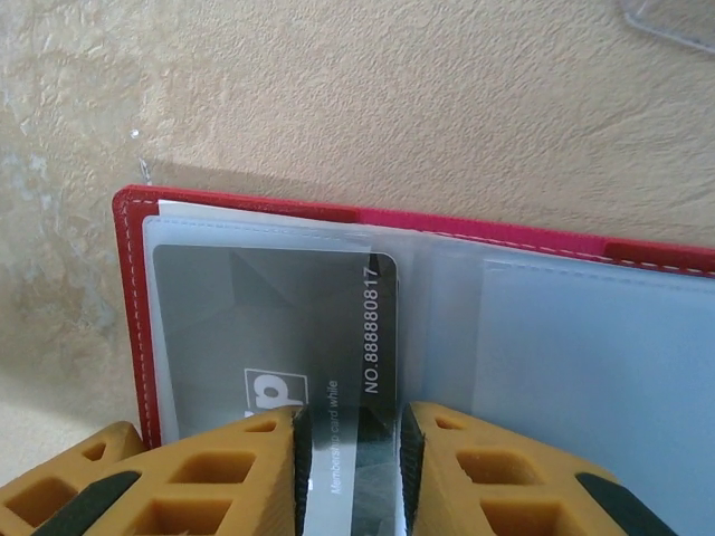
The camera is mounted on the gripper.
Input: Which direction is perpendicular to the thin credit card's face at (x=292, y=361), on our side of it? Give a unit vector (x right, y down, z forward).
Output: [-0.24, 0.30, -0.92]
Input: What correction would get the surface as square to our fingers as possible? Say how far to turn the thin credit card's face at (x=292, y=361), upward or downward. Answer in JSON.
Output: {"turn": "down", "degrees": 9}
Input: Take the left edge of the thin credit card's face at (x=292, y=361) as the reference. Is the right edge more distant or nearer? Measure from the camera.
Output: nearer
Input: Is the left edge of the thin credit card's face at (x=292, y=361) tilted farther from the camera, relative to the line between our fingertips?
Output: yes
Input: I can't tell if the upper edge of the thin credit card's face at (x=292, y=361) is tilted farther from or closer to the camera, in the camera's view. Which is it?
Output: closer
